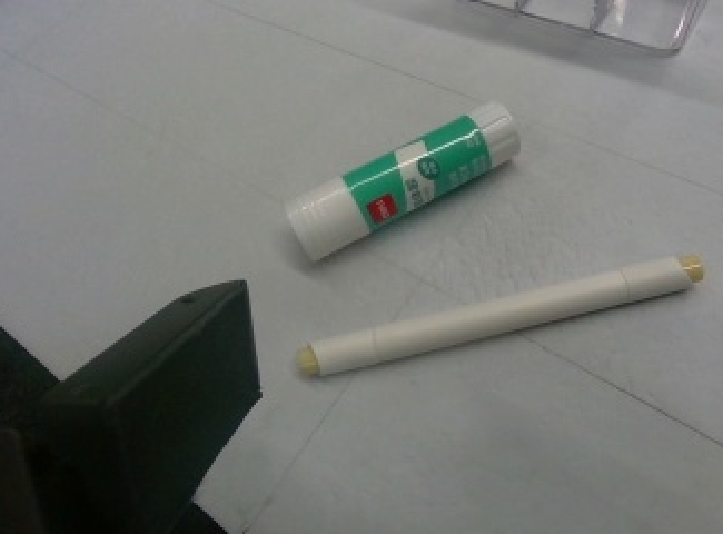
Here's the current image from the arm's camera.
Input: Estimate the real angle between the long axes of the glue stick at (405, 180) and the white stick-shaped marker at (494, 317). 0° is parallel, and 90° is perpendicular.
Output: 16 degrees
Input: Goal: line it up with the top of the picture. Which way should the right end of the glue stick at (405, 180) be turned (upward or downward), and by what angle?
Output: turn it downward by 27 degrees
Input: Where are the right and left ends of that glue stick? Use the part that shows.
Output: (514, 124) and (296, 236)
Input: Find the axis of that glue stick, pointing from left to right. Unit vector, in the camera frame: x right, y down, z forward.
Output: x=0.88, y=-0.47, z=-0.04
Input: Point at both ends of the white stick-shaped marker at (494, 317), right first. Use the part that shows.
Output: (702, 266) and (298, 365)
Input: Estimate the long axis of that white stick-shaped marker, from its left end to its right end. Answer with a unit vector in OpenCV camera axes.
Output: x=0.95, y=-0.24, z=-0.18
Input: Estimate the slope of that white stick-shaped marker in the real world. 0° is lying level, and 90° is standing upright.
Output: 1 degree
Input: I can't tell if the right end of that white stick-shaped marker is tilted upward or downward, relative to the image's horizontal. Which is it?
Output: upward
